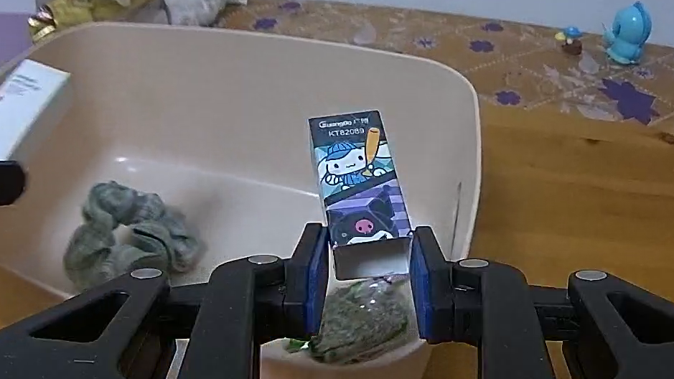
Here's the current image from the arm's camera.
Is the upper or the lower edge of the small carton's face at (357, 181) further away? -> Upper
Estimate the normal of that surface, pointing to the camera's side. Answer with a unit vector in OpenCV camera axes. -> (-0.08, -0.58, -0.81)
